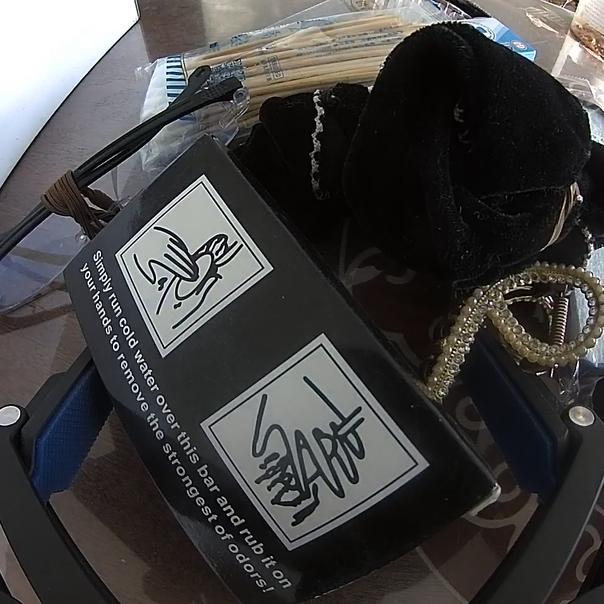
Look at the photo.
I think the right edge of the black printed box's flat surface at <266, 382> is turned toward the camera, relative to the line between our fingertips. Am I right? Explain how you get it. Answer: Normal (right, down, forward): [-0.28, -0.17, -0.94]
Line between the fingertips: [1.00, 0.00, 0.04]
Result: yes
